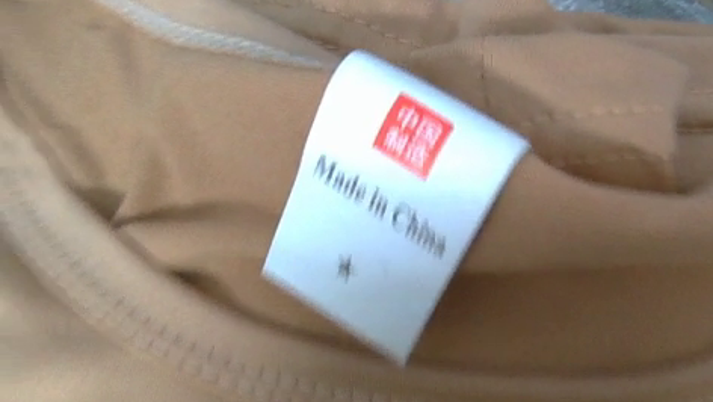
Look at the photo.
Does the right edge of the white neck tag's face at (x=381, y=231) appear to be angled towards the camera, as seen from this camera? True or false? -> True
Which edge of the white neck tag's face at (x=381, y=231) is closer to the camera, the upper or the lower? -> Upper
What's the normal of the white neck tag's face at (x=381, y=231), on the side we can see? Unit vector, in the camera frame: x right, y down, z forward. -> [-0.50, 0.17, -0.85]
